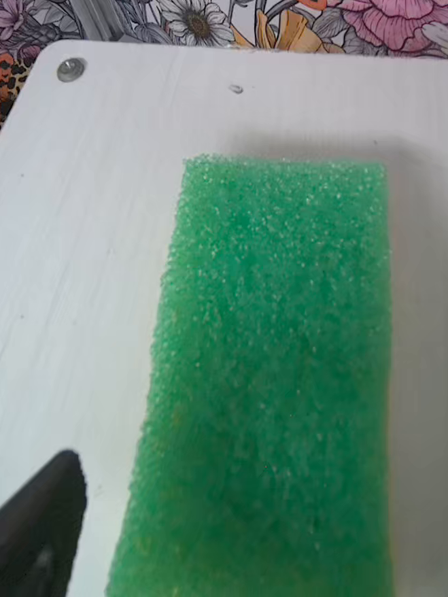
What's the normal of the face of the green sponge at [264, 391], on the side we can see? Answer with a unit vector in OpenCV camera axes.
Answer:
(-0.14, -0.30, -0.94)
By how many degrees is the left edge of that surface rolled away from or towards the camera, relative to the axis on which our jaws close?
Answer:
away from the camera by 2 deg
